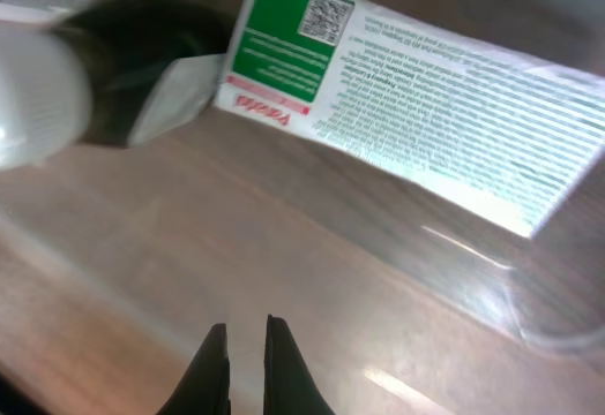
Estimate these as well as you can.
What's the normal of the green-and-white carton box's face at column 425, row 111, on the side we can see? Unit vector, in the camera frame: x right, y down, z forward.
[-0.12, 0.28, -0.95]

